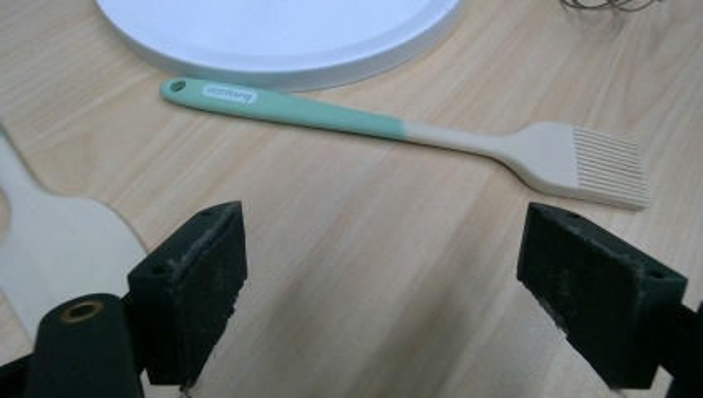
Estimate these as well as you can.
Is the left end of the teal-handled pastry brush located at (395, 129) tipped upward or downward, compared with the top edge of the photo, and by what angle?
10 degrees up

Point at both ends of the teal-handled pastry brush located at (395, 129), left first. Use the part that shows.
(159, 87) and (658, 177)

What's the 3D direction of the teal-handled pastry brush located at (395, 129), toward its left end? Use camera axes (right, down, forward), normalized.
[-0.98, -0.20, 0.09]

